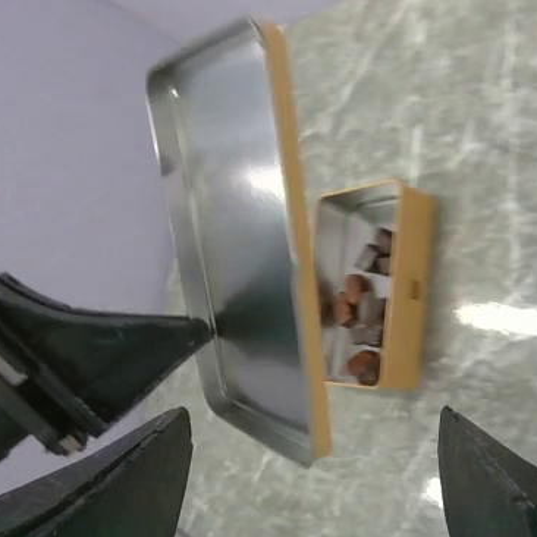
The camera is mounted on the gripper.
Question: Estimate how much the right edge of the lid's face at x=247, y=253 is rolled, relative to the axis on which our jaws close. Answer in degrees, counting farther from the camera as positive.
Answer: -57

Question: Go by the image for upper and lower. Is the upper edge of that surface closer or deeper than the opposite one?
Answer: Closer.

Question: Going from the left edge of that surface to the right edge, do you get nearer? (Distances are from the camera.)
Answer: Yes.

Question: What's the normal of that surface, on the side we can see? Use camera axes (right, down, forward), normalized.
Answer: x=-0.89, y=0.18, z=-0.42

